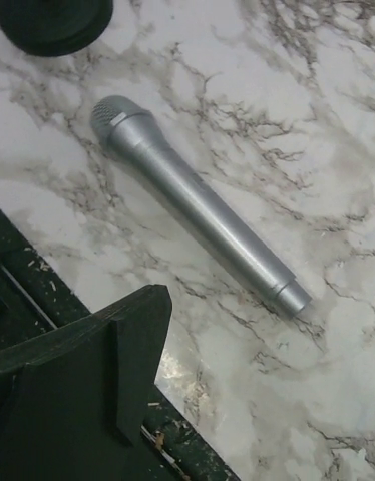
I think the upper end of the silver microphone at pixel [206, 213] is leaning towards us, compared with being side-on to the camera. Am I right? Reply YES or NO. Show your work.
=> Ends: upper [100, 101]; lower [299, 311]
Axis, lower to upper (right, down, forward): x=-0.64, y=-0.71, z=0.31
Result: NO
